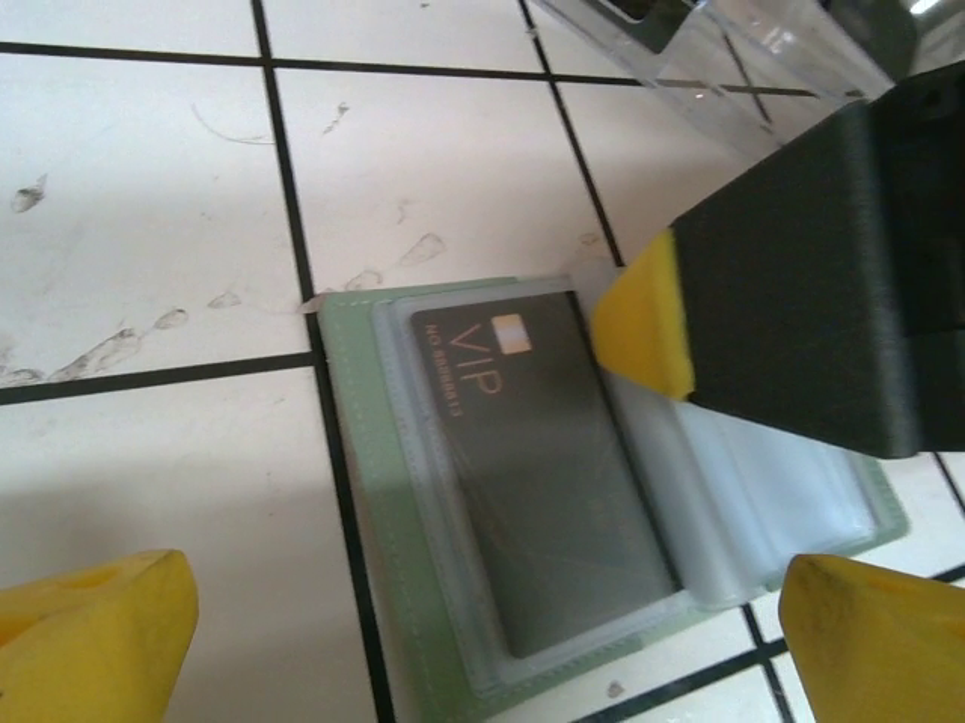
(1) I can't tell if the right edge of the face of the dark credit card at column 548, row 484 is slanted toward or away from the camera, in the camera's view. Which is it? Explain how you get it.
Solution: Normal (right, down, forward): [0.34, -0.35, -0.88]
Result: away
